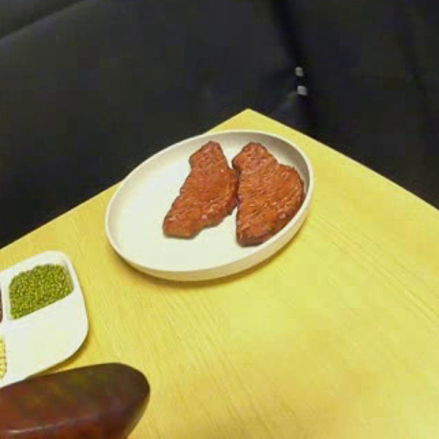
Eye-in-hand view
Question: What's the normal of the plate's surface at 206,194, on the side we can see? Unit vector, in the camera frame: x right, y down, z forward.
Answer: (-0.32, -0.58, -0.74)

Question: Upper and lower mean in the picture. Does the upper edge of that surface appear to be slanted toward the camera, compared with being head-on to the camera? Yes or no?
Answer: no

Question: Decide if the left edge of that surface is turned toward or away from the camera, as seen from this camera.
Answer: away

